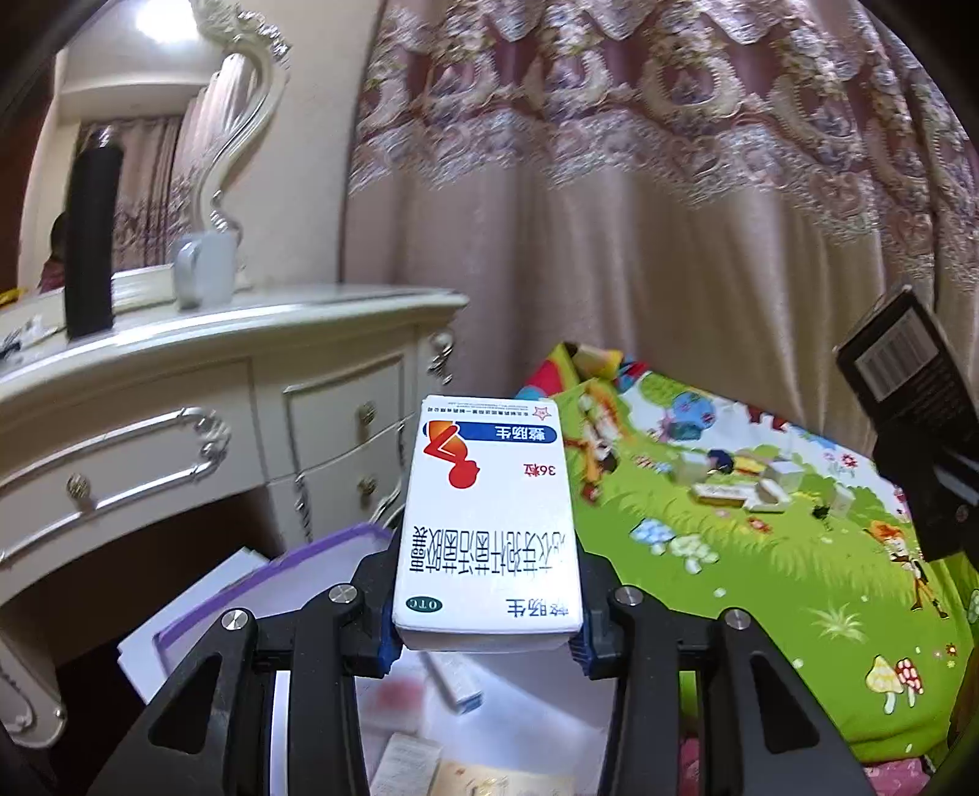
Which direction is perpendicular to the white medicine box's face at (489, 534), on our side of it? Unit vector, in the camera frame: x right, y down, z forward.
[0.06, -0.68, -0.73]
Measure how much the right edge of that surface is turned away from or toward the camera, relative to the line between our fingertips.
Away from the camera by 2°.
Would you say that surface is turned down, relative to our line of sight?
No.
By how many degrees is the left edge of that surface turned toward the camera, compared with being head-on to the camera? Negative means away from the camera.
4
